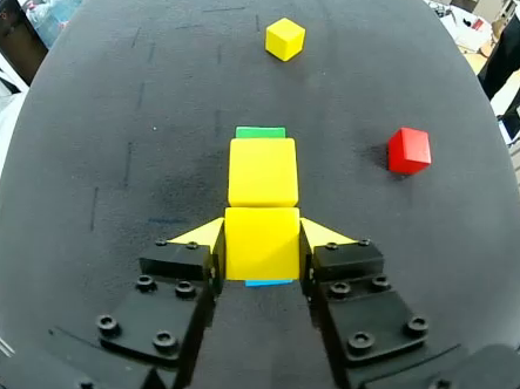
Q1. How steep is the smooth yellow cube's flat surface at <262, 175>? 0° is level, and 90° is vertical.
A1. 7 deg

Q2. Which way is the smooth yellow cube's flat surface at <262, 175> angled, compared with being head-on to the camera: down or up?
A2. up

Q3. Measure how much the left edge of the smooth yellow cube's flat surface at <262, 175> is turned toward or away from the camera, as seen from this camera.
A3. 0 deg

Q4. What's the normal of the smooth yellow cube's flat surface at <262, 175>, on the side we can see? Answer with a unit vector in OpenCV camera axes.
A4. (-0.01, -0.11, -0.99)

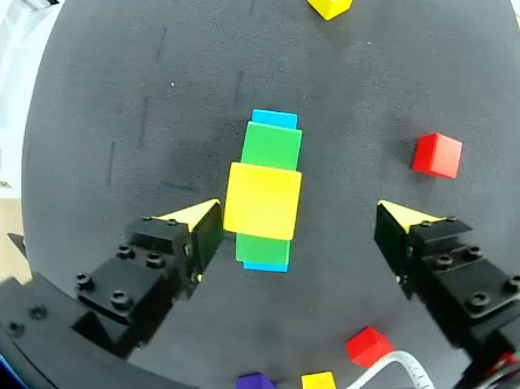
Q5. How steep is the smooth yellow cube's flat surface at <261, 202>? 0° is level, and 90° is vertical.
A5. 1 deg

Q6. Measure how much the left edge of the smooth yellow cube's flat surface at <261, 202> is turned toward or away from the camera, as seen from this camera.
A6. away by 4 deg

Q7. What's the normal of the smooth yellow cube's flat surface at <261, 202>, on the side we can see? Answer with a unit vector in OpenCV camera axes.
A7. (-0.07, 0.10, -0.99)

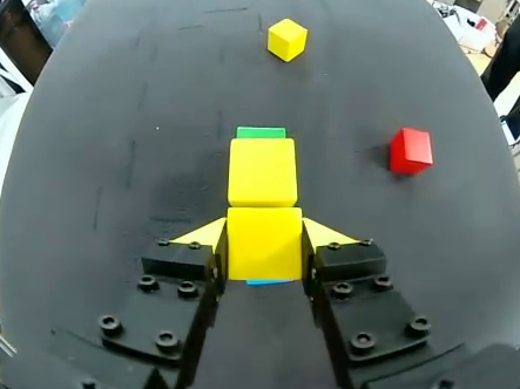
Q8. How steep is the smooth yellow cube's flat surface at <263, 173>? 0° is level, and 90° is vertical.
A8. 2 deg

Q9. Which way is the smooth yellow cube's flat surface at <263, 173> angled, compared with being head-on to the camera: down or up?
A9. up

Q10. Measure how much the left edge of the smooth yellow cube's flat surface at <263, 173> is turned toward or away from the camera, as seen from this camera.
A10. away by 1 deg

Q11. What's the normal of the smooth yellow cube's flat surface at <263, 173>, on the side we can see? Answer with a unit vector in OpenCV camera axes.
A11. (-0.03, -0.22, -0.97)

